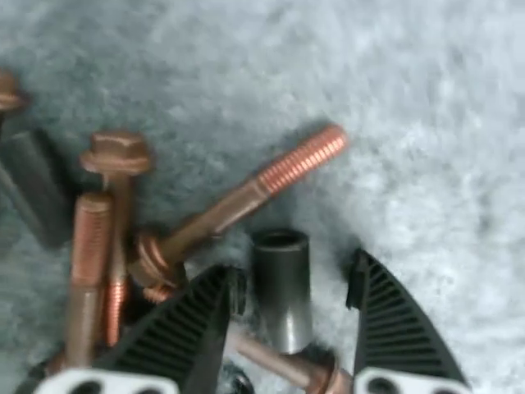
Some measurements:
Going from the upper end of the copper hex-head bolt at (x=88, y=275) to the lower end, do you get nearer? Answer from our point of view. Nope.
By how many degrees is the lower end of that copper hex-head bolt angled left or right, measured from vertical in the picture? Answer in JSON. {"direction": "left", "degrees": 6}
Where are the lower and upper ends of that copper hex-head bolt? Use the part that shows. (x=78, y=367) and (x=97, y=192)
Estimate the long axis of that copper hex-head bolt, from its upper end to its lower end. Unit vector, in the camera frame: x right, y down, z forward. x=-0.23, y=0.93, z=0.29
